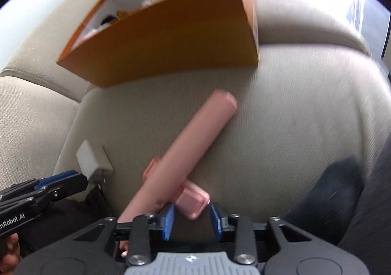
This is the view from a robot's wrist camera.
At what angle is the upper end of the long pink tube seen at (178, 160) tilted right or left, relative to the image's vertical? 39 degrees right.
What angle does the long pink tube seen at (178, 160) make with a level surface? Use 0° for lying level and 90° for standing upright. 4 degrees.
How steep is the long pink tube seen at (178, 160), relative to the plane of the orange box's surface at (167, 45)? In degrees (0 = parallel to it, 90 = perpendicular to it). 62 degrees.
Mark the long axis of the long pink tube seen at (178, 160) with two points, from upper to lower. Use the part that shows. (232, 95) and (126, 227)
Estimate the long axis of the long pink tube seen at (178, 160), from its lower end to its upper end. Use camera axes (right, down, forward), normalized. [0.62, -0.77, 0.17]
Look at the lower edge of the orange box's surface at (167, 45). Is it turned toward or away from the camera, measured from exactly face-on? Away from the camera.
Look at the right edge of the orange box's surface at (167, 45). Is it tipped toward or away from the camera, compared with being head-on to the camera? Toward the camera.
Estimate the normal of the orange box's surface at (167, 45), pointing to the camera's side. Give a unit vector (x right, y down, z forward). [-0.18, 0.95, -0.27]
